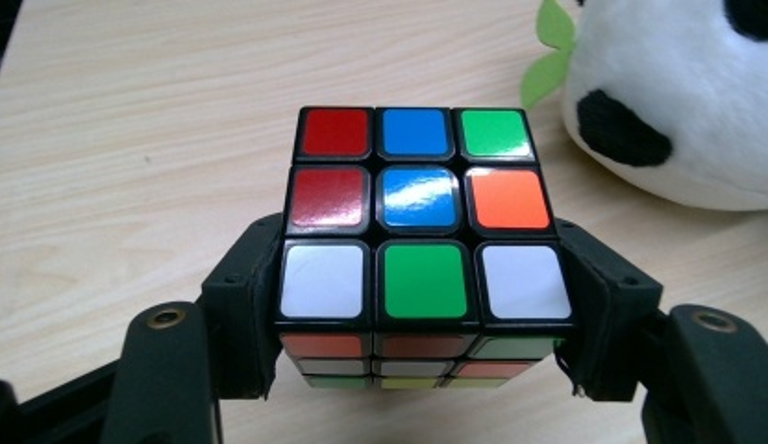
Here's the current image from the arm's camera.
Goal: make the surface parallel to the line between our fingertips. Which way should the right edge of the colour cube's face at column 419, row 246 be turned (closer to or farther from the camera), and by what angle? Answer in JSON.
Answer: {"turn": "closer", "degrees": 1}
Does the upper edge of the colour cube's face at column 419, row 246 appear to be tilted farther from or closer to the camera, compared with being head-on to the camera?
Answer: Farther.
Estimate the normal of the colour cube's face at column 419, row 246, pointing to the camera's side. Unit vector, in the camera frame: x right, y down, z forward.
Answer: x=0.03, y=-0.48, z=-0.88
